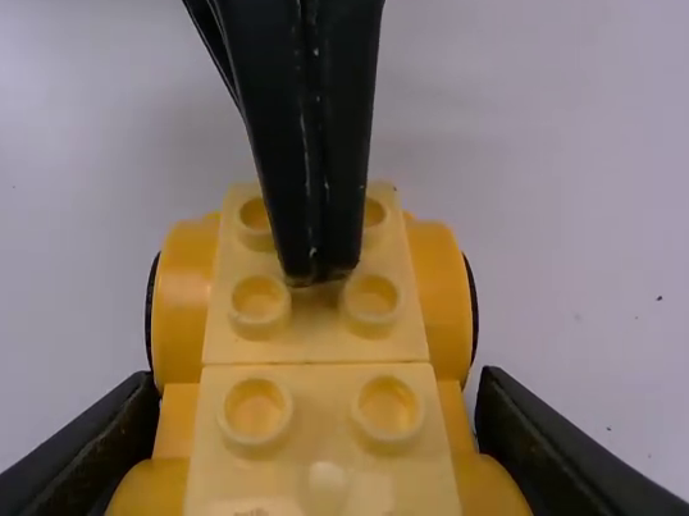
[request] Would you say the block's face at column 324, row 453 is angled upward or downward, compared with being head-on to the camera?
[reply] Upward
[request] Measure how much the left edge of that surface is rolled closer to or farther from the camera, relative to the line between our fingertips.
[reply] Closer to the camera by 1°
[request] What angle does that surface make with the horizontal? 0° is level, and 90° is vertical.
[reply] 1°
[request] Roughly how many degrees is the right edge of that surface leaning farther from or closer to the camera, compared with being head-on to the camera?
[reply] Farther from the camera by 1°
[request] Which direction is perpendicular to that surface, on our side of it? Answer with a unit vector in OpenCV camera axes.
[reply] (0.05, -0.60, -0.80)
